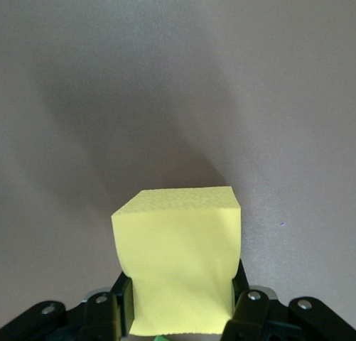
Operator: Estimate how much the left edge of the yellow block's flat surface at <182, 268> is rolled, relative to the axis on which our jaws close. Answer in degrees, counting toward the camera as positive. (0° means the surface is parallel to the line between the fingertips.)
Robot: -2
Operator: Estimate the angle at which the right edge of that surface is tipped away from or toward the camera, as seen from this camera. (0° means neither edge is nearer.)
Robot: 6° toward
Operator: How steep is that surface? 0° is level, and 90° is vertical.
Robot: 2°
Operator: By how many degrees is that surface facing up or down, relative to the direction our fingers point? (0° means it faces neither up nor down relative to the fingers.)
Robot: 1° up
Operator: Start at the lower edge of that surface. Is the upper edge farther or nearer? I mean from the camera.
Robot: nearer
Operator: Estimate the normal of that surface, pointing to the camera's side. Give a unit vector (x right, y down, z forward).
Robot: [-0.11, 0.10, -0.99]
